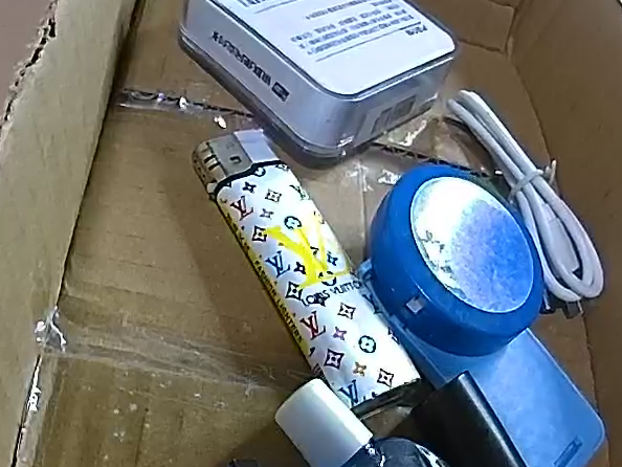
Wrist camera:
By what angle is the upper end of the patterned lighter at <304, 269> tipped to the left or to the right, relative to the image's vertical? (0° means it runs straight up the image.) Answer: 31 degrees to the left.
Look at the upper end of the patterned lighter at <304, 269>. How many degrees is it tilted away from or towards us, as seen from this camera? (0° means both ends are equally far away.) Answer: 27 degrees away from us.
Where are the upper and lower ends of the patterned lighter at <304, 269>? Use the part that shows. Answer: <217, 132> and <384, 409>
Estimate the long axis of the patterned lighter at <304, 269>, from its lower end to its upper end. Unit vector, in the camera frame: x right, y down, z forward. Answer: x=-0.49, y=-0.74, z=0.46
